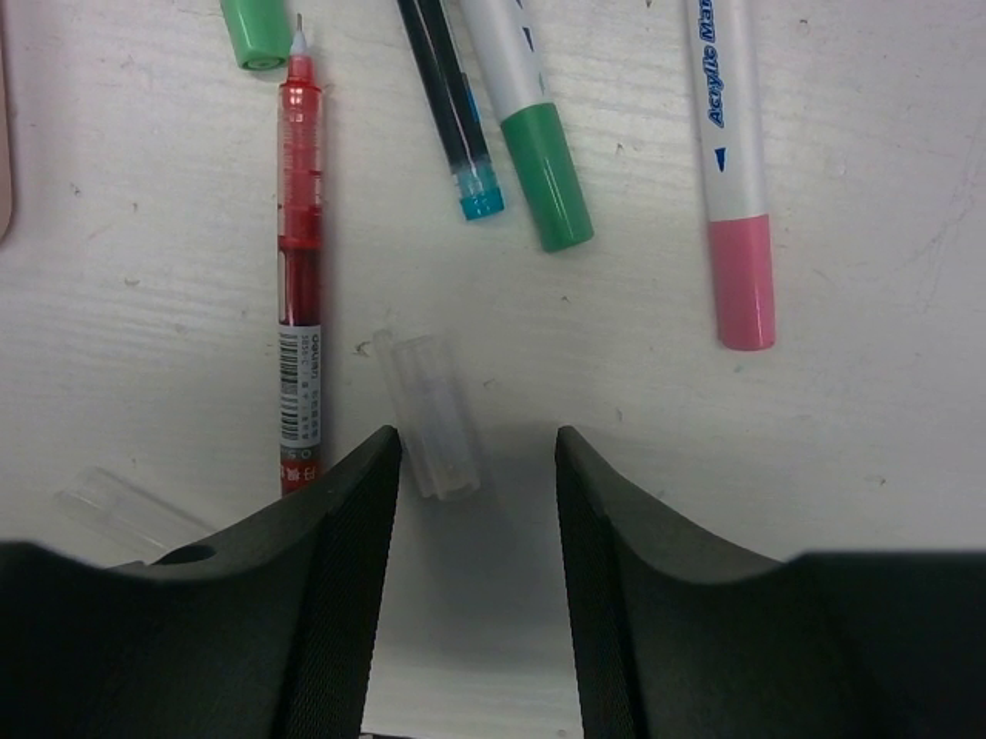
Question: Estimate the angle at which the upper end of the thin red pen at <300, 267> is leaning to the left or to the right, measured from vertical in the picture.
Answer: 0°

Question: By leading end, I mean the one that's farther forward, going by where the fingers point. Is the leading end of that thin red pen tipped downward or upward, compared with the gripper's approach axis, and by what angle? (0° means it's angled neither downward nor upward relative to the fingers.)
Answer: 54° up

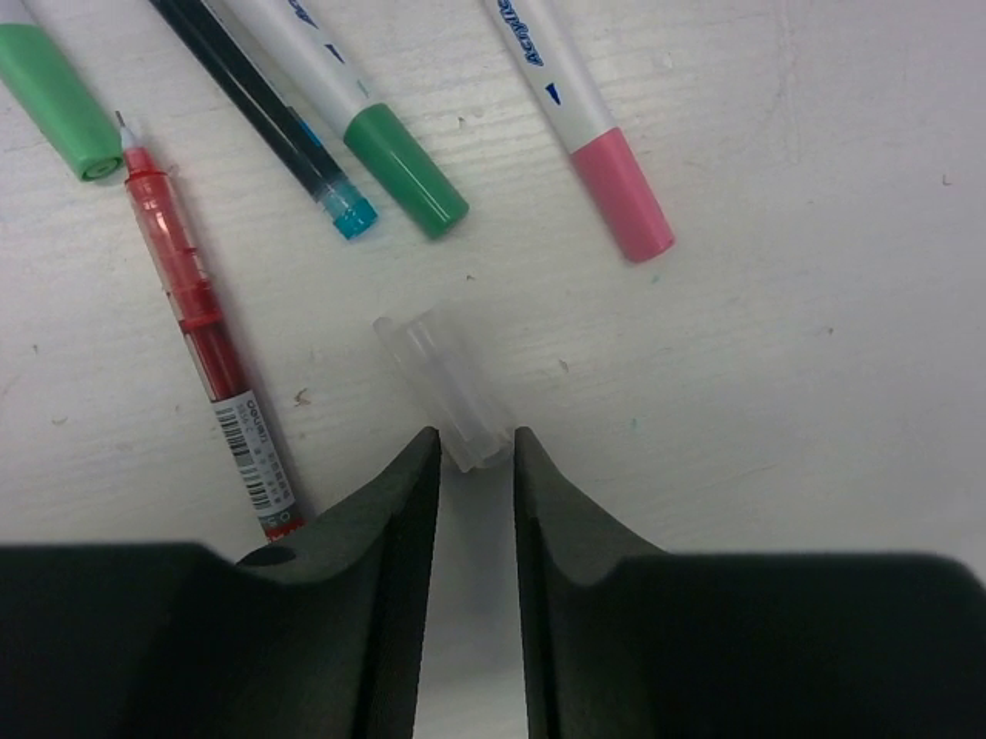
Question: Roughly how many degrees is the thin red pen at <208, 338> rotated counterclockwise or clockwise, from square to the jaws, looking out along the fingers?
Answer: 22° CCW

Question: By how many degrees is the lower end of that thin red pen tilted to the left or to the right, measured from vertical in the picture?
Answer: 22° right

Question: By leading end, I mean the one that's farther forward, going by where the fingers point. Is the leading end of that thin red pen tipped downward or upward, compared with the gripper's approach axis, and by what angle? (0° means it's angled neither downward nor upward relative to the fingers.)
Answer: 53° up

